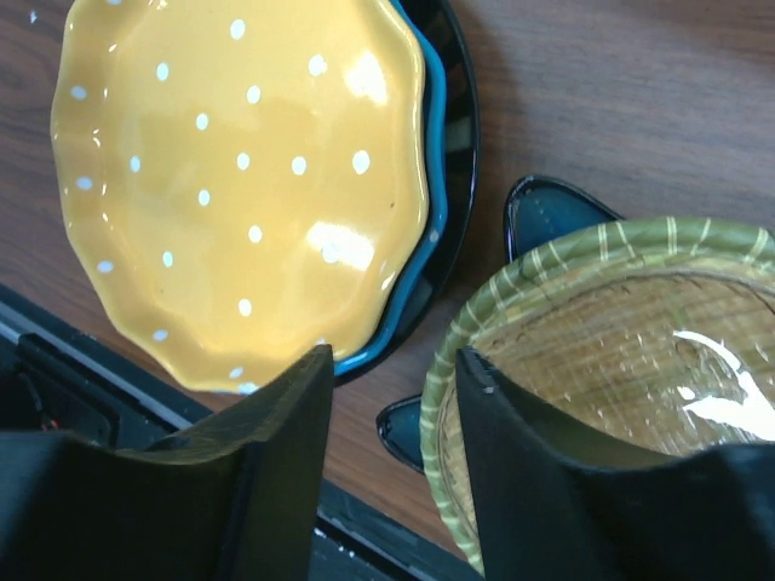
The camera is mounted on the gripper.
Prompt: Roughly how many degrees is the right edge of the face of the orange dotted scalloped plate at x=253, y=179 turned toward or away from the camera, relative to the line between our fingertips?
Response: toward by 25°

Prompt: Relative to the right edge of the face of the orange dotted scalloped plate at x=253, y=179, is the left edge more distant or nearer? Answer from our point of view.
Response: more distant

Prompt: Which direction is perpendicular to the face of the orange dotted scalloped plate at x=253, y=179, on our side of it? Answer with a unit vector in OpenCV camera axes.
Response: (-0.44, 0.16, -0.88)

